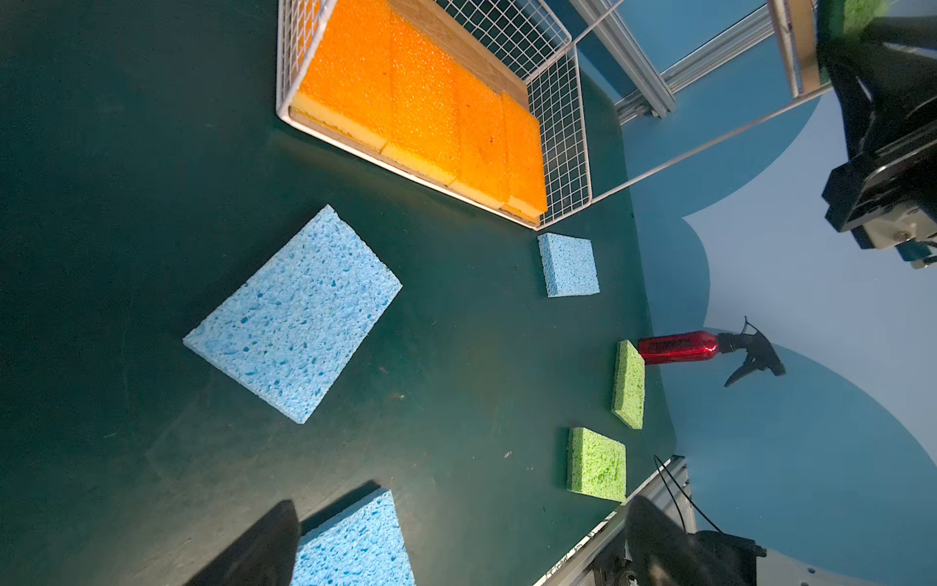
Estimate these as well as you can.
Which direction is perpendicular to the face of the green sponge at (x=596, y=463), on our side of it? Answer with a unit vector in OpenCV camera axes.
(0.67, -0.25, -0.70)

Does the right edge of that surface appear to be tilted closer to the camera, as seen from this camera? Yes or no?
No

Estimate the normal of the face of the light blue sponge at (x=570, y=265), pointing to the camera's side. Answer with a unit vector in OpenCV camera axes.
(0.68, -0.21, -0.70)

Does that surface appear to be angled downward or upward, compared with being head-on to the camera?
Upward

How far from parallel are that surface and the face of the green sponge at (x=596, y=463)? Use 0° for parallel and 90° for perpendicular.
2°

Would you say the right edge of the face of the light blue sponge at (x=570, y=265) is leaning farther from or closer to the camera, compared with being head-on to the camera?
Farther from the camera

